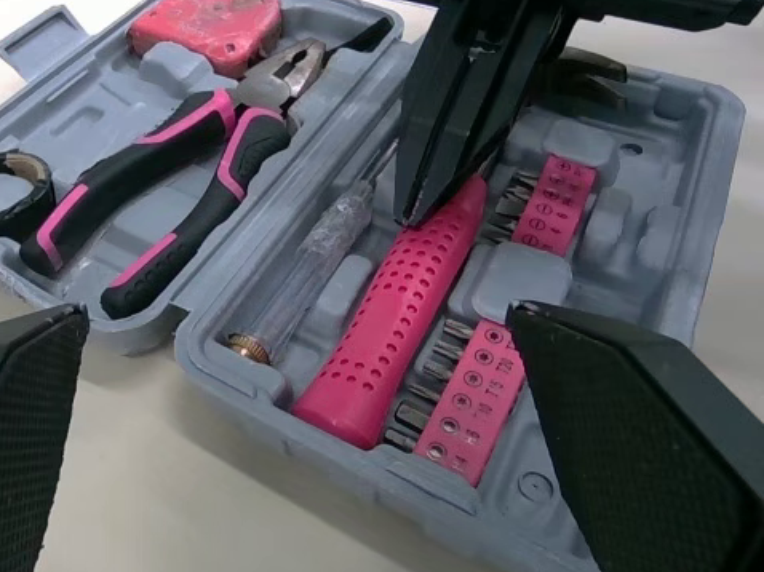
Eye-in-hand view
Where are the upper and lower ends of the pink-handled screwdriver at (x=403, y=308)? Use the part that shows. (x=480, y=177) and (x=327, y=435)
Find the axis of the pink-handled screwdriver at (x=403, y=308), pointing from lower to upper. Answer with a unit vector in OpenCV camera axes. [0.44, -0.70, 0.56]
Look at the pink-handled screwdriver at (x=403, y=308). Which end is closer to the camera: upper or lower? The lower end.
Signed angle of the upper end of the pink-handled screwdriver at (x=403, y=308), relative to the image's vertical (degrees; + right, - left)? 31
